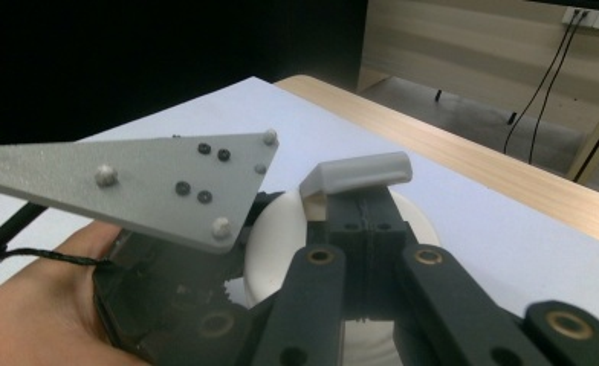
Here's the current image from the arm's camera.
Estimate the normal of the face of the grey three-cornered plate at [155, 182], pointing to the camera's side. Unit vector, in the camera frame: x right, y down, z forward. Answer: (0.36, -0.65, -0.66)
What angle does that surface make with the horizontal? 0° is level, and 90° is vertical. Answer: 25 deg
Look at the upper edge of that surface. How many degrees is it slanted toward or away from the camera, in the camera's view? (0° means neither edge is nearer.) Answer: away by 41 deg
